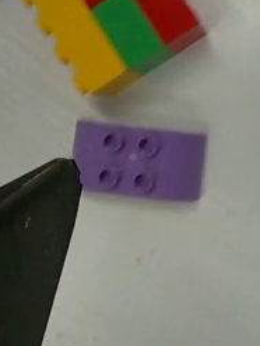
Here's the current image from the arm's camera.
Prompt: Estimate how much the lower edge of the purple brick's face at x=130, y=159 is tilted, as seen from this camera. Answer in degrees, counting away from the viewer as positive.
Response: 3

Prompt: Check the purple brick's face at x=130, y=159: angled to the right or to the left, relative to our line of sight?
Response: left

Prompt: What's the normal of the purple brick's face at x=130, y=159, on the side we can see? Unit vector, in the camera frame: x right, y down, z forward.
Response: (-0.24, 0.07, -0.97)

